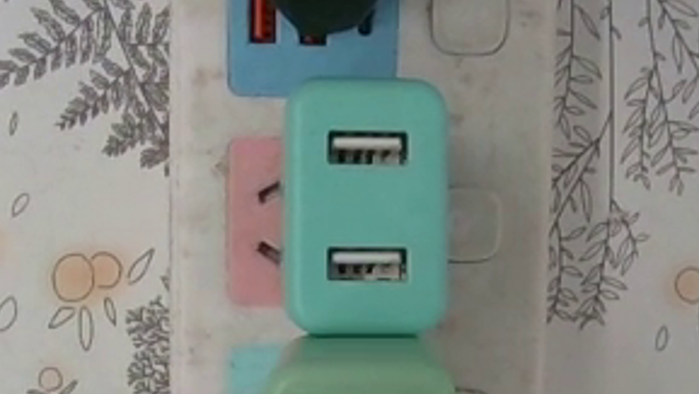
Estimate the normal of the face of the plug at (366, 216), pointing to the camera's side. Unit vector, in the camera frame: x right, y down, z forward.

(-0.02, -0.04, -1.00)

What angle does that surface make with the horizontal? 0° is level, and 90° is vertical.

3°

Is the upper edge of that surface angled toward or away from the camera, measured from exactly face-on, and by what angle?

away by 1°

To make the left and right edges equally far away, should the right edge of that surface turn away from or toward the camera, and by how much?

0°

